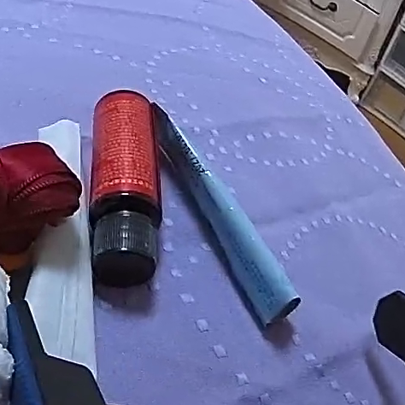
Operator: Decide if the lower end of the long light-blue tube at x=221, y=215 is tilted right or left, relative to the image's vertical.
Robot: Right.
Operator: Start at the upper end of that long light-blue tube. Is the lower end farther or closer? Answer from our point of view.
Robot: Closer.
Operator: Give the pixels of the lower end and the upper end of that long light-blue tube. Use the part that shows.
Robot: x=285, y=318 and x=150, y=116
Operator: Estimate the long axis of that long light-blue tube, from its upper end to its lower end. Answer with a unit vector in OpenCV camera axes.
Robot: (0.53, 0.75, -0.39)
